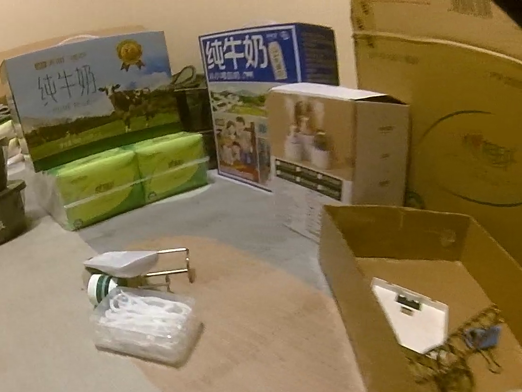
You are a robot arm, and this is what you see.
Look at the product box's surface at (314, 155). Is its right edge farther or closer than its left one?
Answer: closer
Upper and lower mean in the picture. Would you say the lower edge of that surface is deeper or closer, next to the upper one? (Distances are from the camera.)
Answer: deeper
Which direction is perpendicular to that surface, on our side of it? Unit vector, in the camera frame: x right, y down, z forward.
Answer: x=-0.75, y=0.23, z=-0.62
